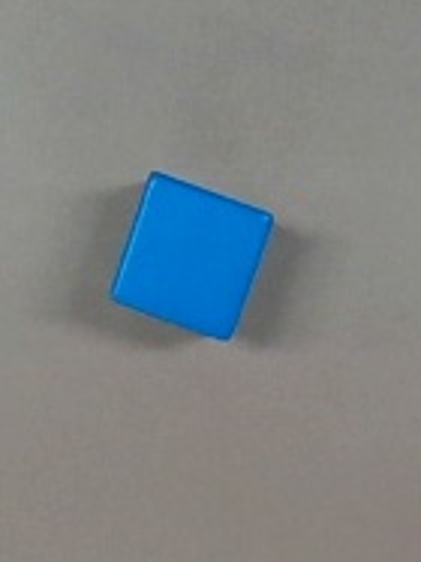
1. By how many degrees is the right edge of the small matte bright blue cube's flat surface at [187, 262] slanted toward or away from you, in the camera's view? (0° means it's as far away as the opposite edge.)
3 degrees away
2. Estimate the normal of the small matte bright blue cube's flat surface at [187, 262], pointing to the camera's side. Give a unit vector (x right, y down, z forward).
x=0.07, y=0.02, z=-1.00
